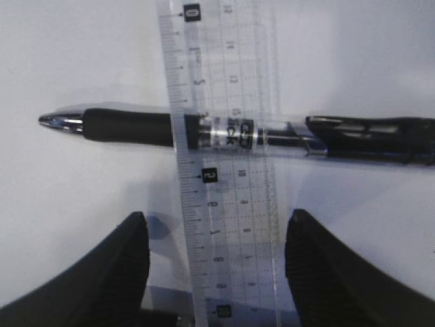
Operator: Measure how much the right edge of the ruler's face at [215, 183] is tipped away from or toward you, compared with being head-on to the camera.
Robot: 3° away
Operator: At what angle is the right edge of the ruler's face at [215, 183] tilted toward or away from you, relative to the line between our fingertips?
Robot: 2° away
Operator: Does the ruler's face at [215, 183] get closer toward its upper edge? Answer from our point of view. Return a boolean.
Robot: true
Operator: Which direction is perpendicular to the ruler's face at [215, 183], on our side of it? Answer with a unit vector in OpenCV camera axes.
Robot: (0.05, 0.20, -0.98)
